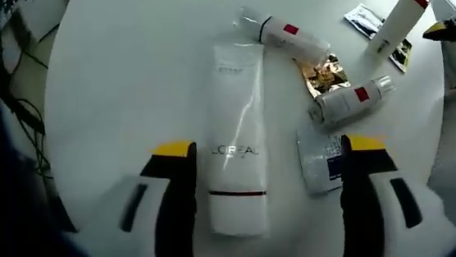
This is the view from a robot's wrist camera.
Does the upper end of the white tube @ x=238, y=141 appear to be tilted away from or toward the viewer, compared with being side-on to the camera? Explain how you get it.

Ends: upper x=243, y=43; lower x=239, y=236
Axis, lower to upper (right, down, forward): [0.08, -0.92, 0.39]
Result: Away from the viewer

